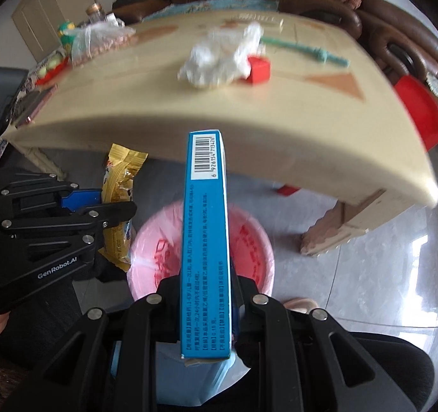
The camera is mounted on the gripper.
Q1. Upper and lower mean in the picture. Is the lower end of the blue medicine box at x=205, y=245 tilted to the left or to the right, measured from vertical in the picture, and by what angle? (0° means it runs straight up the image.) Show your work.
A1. Ends: lower x=205, y=359; upper x=205, y=129
Result: 0 degrees

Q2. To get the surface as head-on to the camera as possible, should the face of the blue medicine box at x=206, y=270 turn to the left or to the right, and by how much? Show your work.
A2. Normal (right, down, forward): (0.00, -0.52, -0.85)
Result: turn it 4 degrees right

